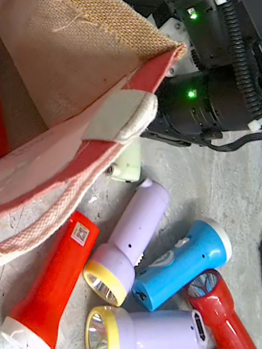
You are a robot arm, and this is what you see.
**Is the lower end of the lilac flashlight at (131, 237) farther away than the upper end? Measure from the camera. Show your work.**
Ends: lower (99, 295); upper (160, 185)
Axis, upper to lower (right, down, forward): x=-0.52, y=0.71, z=-0.47
Result: no

